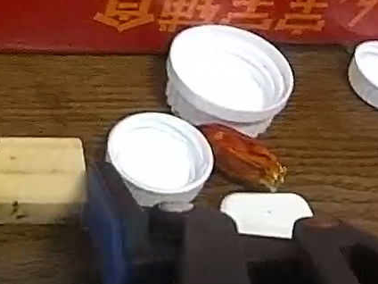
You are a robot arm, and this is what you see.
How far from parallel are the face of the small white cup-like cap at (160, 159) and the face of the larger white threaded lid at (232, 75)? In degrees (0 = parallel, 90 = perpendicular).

2°

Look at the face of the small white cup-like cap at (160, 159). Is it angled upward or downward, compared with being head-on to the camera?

up

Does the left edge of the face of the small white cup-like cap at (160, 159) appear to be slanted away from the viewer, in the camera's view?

no

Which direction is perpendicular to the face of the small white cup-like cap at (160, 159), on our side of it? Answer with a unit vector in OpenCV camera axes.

x=0.28, y=-0.64, z=-0.71

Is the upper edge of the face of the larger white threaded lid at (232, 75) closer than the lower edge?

no

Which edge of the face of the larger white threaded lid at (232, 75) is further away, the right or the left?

right

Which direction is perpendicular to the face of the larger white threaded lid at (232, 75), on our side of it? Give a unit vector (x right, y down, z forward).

x=0.27, y=-0.62, z=-0.74

